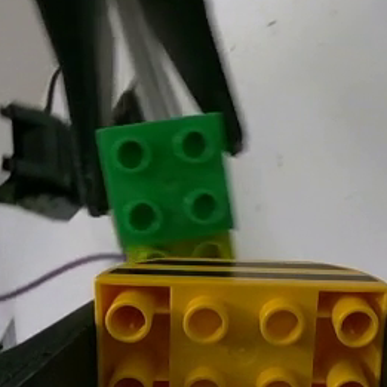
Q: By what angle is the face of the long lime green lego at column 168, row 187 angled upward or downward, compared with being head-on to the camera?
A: Down by 2 degrees.
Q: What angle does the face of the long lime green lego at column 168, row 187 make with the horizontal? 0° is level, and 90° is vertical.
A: 60 degrees.
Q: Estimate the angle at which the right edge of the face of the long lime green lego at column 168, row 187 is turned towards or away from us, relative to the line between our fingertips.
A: Away by 9 degrees.
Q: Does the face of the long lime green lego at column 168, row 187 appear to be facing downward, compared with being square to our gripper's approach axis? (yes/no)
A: No.
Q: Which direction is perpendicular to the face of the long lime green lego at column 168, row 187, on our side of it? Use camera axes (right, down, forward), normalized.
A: (0.02, 0.05, -1.00)
